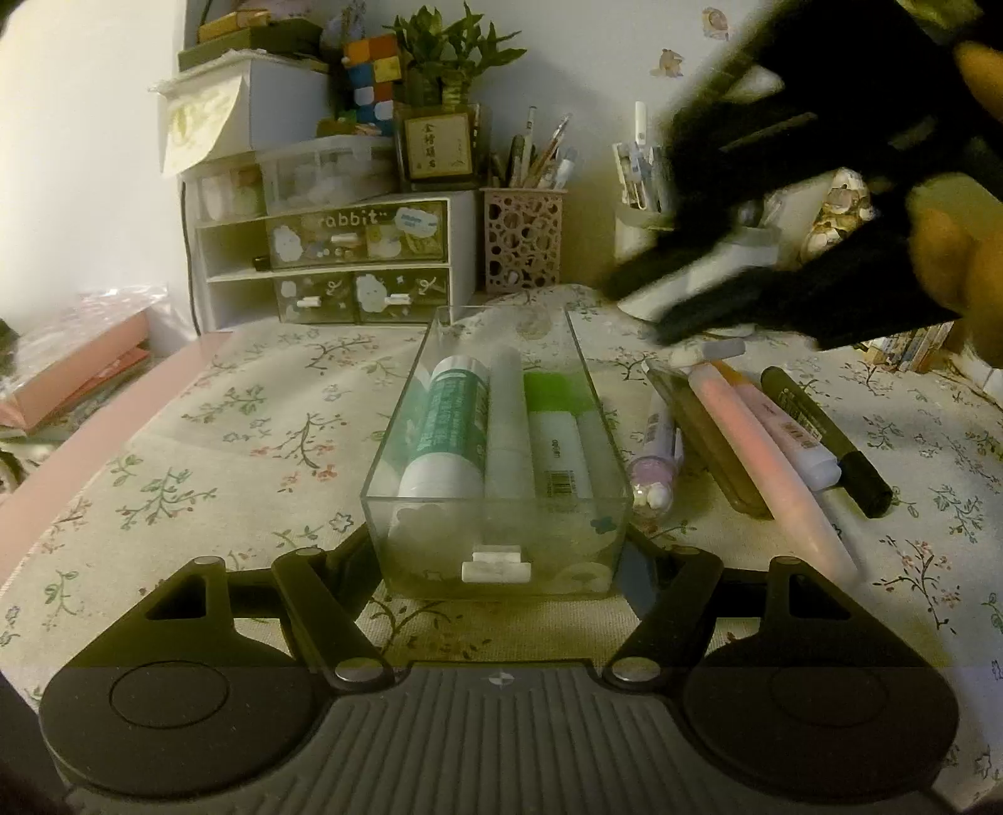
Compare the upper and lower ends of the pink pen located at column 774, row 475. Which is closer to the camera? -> The lower end
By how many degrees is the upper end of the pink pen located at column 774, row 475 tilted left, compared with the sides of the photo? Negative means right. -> 34
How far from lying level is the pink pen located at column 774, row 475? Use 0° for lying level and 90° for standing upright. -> 5 degrees
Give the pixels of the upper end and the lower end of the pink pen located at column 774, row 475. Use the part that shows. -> column 695, row 367 and column 843, row 588
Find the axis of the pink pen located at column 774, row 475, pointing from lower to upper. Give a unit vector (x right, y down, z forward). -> [-0.11, -0.59, 0.80]
